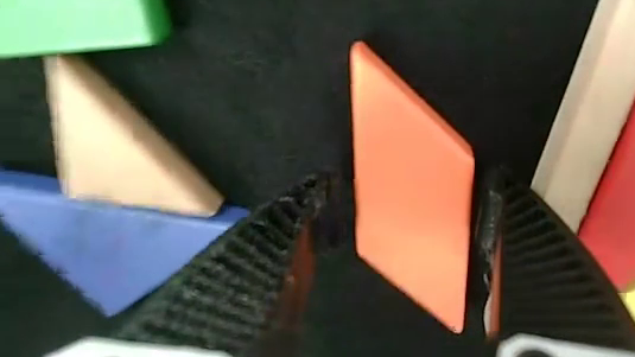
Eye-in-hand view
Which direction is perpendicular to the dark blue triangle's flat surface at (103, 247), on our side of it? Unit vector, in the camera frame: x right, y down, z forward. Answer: [-0.16, 0.52, -0.84]
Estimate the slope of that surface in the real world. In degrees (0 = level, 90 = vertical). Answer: 1°
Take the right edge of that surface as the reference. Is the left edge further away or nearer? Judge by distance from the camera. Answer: further away
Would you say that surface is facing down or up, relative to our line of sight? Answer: down
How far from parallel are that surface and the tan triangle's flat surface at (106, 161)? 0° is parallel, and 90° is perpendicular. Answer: 1°
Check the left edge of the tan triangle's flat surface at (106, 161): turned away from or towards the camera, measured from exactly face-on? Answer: away
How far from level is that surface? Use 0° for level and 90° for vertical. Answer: 0°
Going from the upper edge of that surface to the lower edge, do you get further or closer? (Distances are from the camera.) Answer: further
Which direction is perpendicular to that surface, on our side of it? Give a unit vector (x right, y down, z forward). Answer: [-0.17, 0.53, -0.83]
